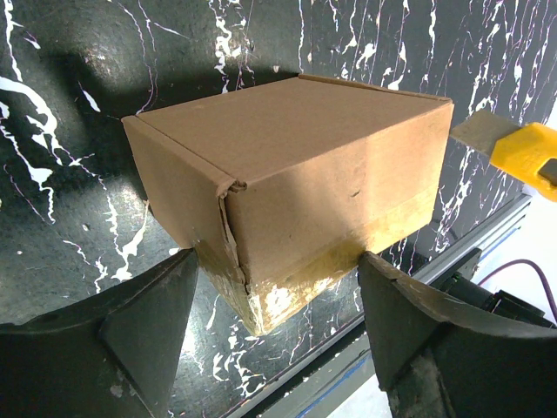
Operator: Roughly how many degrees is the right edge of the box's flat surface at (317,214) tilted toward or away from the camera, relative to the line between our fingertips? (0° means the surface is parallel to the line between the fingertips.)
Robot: 37 degrees away
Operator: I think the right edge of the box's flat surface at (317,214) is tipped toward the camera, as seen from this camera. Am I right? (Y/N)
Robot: N
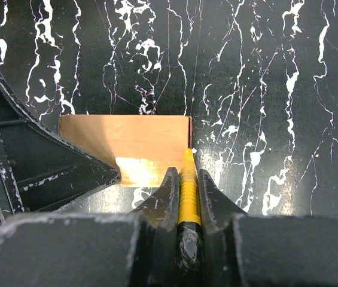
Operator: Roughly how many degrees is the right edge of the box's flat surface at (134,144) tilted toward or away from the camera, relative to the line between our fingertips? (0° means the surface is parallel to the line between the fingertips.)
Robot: 1 degree away
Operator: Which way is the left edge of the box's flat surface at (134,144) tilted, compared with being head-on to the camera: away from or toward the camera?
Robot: away
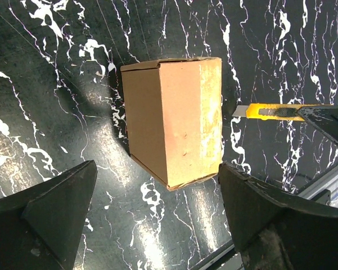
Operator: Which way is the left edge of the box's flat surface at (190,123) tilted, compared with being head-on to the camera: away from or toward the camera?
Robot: toward
